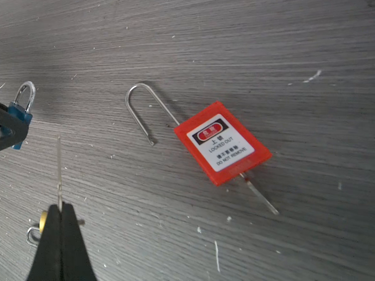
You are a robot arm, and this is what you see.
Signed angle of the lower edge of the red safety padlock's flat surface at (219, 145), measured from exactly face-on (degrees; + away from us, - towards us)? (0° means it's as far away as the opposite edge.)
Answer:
-12
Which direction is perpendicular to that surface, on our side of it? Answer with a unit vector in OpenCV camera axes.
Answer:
[-0.10, -0.21, -0.97]
